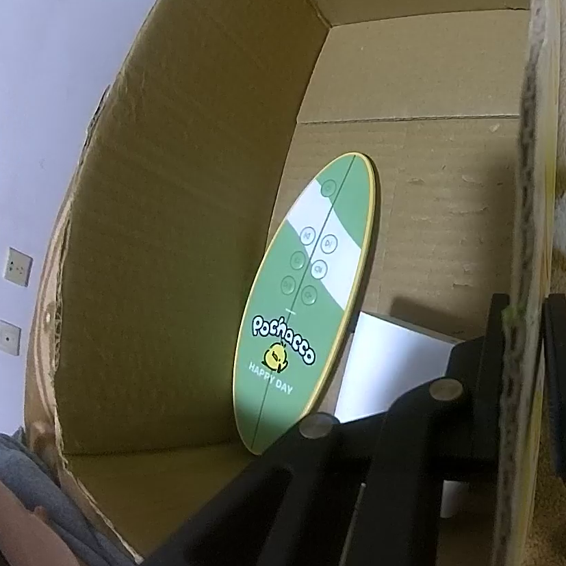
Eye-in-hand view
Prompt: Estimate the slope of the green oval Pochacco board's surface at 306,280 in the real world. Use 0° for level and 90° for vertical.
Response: 2°

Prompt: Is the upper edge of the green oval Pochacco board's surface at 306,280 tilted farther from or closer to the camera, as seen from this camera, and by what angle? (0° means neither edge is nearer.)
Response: Farther by 17°

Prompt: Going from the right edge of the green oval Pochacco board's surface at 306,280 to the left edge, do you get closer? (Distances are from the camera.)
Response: No

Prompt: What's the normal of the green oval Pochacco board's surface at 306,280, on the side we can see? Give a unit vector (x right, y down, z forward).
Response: (-0.62, -0.24, -0.75)

